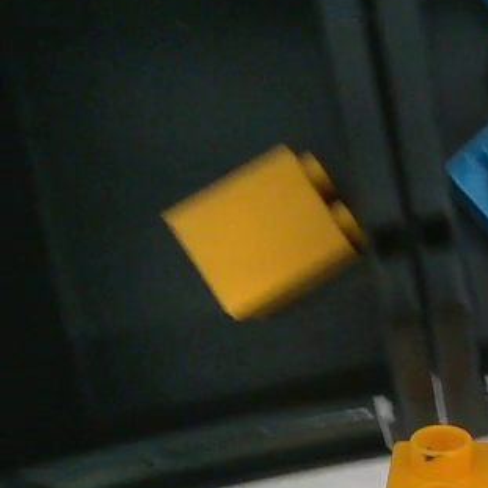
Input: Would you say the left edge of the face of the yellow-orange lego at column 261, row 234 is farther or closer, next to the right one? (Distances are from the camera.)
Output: farther
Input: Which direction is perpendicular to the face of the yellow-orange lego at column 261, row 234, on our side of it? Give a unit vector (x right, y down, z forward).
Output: (-0.26, -0.12, -0.96)
